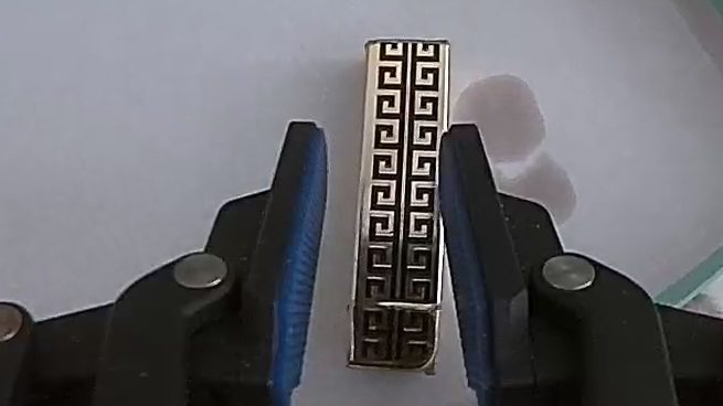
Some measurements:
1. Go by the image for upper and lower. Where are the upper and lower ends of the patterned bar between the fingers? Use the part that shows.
column 409, row 39 and column 391, row 371
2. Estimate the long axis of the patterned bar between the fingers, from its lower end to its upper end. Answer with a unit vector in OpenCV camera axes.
x=0.06, y=-0.99, z=0.08
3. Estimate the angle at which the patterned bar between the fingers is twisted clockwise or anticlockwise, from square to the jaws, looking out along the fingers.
Clockwise by 4°
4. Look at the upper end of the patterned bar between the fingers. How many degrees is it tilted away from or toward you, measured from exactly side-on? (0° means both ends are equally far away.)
Away by 5°
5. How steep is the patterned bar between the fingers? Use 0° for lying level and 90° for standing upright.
2°
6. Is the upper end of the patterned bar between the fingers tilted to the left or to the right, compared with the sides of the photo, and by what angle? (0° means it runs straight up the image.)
Right by 3°
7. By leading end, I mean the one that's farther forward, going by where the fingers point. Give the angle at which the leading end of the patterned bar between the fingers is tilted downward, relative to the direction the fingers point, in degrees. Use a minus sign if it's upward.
-50
